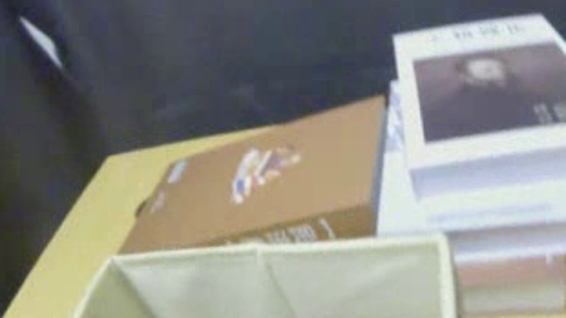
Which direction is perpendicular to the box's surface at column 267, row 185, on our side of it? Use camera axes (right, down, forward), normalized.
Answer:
x=-0.47, y=-0.75, z=-0.47
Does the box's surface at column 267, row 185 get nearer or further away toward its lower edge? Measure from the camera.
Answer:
nearer
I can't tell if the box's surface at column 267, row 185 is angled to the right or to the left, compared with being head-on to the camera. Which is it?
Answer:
left
